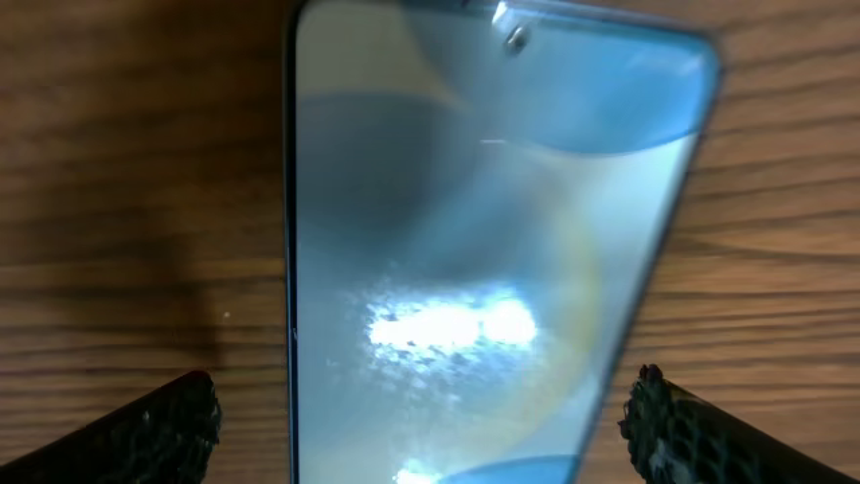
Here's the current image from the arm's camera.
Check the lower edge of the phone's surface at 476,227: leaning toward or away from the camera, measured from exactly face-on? away from the camera
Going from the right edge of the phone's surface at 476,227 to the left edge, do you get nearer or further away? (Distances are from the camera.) nearer
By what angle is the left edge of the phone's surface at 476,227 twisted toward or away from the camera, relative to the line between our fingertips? 5 degrees toward the camera
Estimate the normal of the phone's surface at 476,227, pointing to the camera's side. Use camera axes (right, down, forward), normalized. [0.08, 0.41, -0.91]
